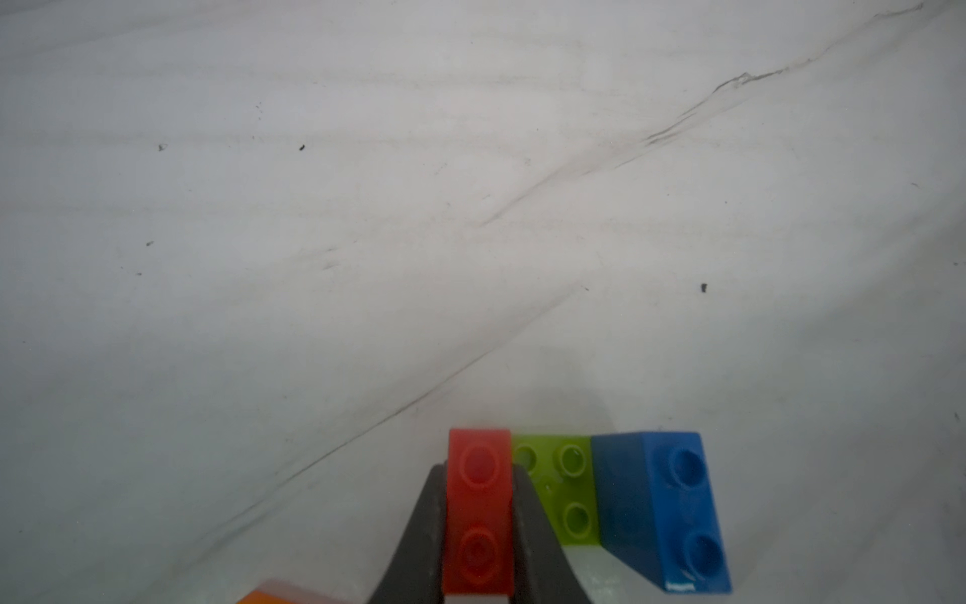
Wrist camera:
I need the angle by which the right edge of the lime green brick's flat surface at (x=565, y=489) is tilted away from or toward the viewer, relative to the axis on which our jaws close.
toward by 1 degree

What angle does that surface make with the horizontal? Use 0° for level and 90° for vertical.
4 degrees

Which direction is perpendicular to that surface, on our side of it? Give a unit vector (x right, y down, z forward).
(-0.01, -0.36, -0.93)

